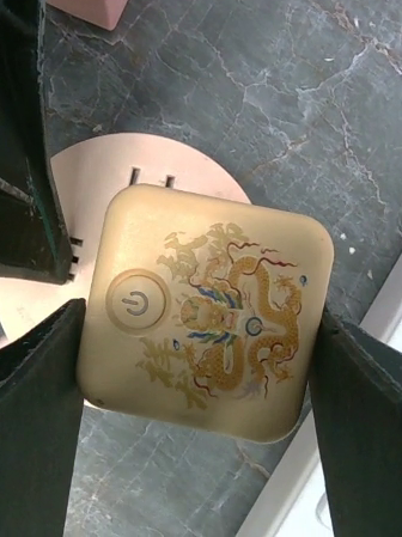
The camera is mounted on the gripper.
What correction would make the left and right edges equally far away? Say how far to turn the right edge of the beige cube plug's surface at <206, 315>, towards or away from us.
turn it towards us by 1°
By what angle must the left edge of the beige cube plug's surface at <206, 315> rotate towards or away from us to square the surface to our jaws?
turn it away from us by 1°
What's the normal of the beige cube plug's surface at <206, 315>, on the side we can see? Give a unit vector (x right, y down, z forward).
x=0.00, y=0.03, z=-1.00
